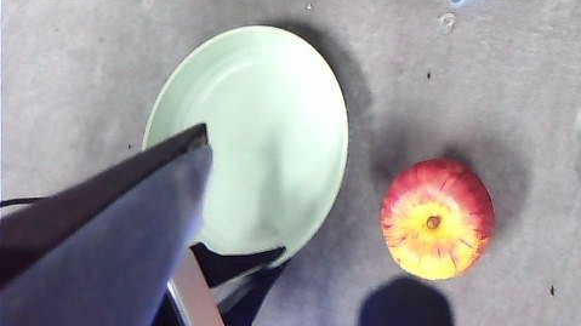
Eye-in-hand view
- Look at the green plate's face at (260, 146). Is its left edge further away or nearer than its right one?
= Further away
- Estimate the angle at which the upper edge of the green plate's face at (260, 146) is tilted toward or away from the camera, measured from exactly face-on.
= 5° away from the camera
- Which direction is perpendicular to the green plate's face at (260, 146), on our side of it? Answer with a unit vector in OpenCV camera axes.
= (-0.55, -0.04, -0.83)
